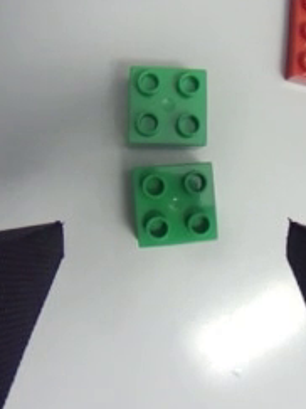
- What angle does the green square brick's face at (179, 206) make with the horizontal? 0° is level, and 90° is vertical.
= 1°
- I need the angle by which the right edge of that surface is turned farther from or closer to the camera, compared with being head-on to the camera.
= 7° farther
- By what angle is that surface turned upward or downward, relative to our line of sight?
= 2° down
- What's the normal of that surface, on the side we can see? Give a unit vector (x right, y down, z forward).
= (0.05, 0.03, -1.00)
